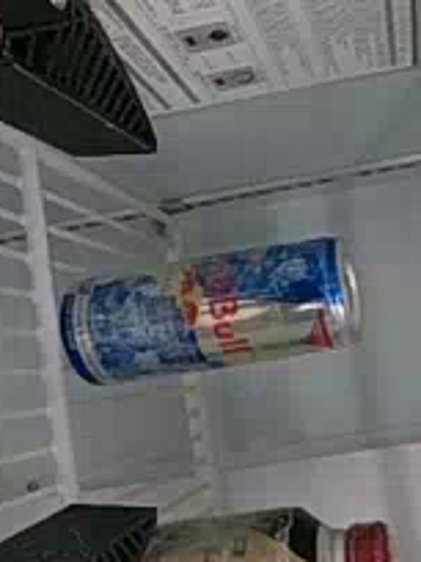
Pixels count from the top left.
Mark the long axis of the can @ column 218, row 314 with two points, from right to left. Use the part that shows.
column 356, row 288 and column 63, row 343
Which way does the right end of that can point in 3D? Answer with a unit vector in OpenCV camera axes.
x=0.93, y=-0.20, z=-0.32
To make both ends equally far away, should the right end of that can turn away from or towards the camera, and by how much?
turn it away from the camera by 20 degrees
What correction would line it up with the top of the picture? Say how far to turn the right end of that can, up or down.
turn it down by 11 degrees
